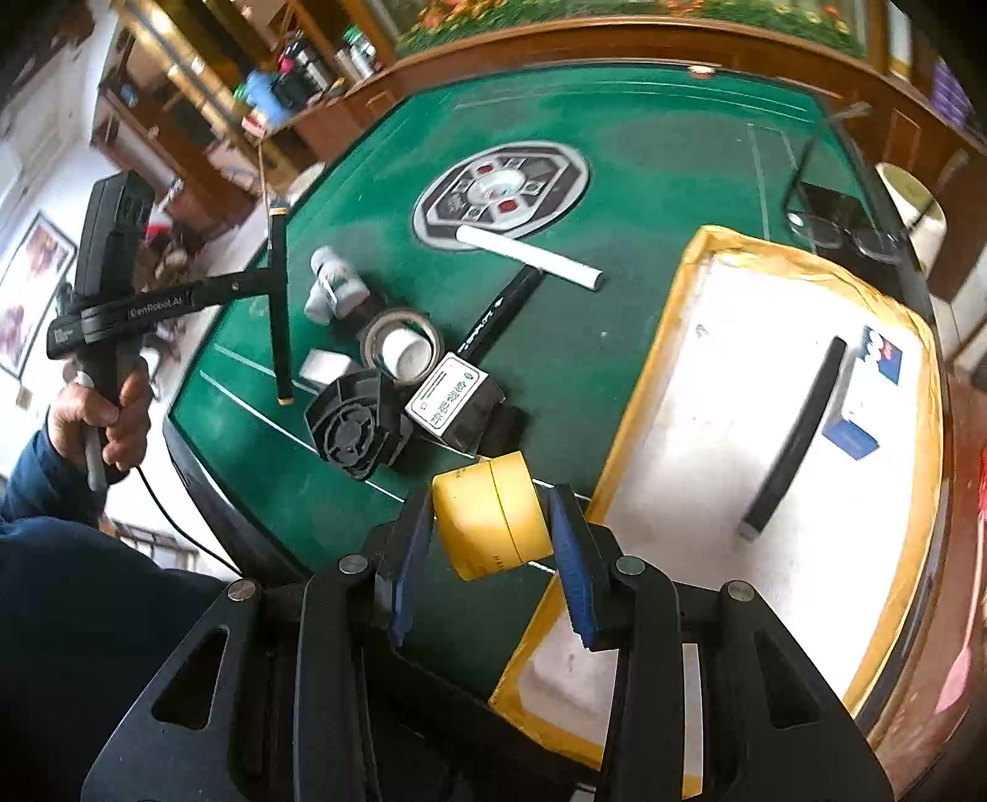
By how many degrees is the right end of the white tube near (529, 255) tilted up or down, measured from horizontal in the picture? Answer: Down by 20 deg.
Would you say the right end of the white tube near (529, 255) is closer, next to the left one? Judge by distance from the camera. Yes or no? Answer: Yes.
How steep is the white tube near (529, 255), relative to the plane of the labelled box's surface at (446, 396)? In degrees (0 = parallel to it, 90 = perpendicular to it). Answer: 1 deg.
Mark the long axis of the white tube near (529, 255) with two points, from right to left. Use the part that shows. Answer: (601, 283) and (456, 231)
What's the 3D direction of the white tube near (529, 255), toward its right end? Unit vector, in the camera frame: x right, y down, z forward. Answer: (0.71, 0.49, -0.51)
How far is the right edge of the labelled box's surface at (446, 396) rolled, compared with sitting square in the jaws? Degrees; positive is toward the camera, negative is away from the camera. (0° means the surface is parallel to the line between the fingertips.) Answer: 20
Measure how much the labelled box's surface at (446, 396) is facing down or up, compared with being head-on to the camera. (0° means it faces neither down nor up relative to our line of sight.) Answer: Up by 26 deg.
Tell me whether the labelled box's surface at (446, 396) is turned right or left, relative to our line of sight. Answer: Left.
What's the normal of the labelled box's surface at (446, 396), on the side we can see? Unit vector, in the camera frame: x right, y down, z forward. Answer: (-0.32, -0.39, -0.86)
